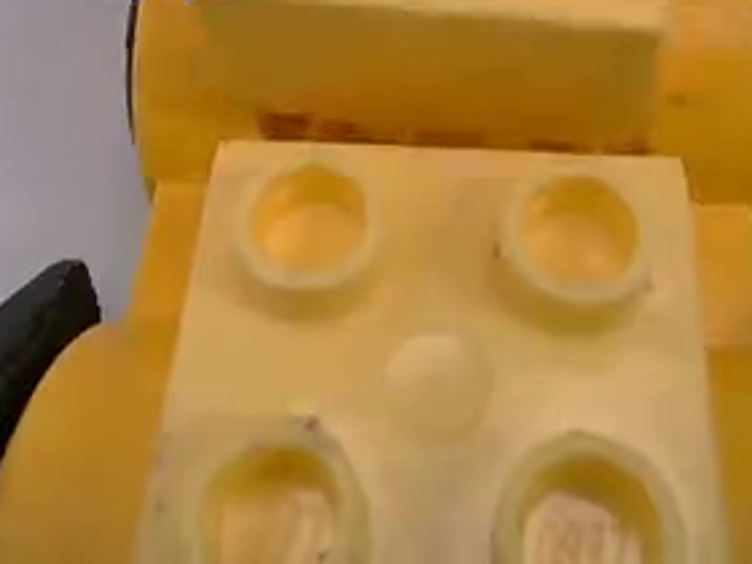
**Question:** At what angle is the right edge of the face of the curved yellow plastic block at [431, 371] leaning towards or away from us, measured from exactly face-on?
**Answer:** towards by 1°

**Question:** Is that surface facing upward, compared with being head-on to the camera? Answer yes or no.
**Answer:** yes

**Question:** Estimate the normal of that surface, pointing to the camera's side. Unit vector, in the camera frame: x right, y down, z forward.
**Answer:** [-0.05, -0.33, -0.94]

